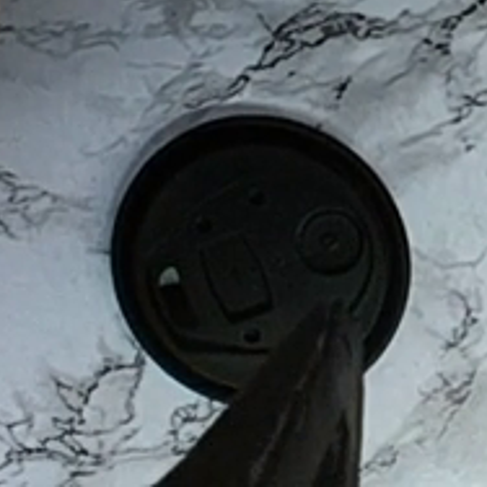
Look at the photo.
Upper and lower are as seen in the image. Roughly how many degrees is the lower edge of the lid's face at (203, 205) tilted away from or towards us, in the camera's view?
Away by 2°.
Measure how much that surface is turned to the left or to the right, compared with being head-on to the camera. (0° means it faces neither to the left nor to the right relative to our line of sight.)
Left by 4°.
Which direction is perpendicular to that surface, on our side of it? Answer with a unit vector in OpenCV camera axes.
[-0.02, 0.08, -1.00]
